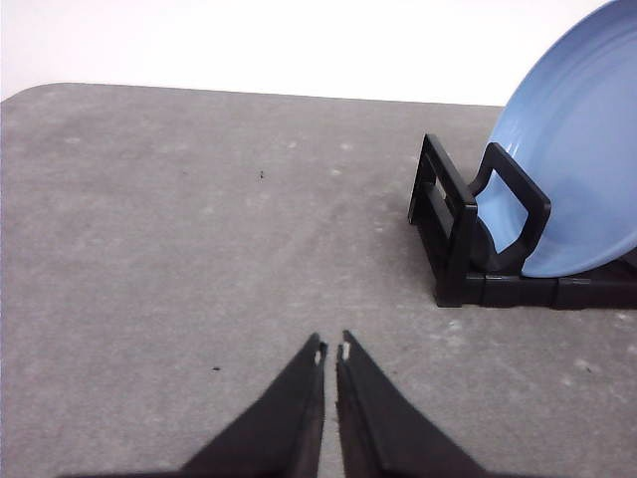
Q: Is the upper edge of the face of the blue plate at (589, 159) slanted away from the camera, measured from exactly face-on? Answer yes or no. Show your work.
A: Normal (right, down, forward): x=-0.92, y=-0.31, z=-0.24
Result: yes
